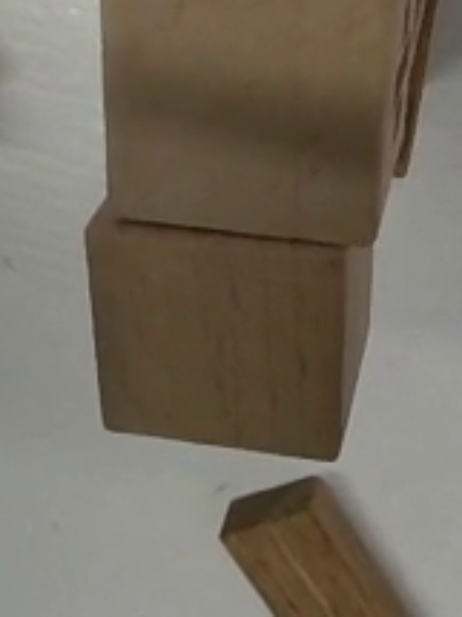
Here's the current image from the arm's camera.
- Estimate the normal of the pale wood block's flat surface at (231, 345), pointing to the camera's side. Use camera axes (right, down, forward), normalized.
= (-0.20, 0.50, -0.84)
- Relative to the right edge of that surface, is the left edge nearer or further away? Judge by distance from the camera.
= further away
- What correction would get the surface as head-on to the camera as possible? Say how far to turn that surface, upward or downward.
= turn it 33° up
